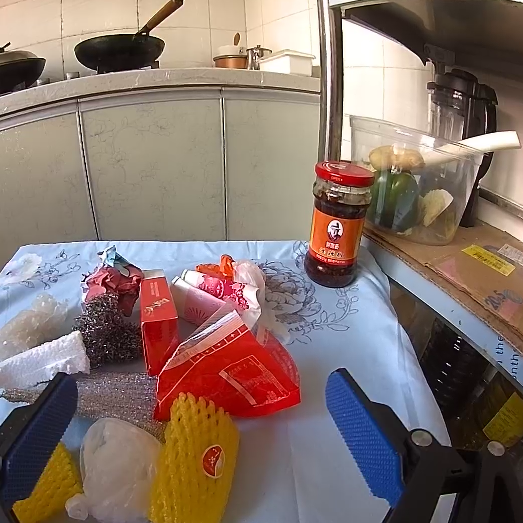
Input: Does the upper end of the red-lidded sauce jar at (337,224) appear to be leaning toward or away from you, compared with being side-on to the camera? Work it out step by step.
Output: Ends: upper (345,162); lower (327,286)
Axis, lower to upper (right, down, forward): [0.05, -0.86, -0.50]
Result: Toward
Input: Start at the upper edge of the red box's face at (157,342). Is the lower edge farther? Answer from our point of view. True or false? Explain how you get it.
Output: Normal (right, down, forward): [0.36, 0.16, -0.92]
Result: True
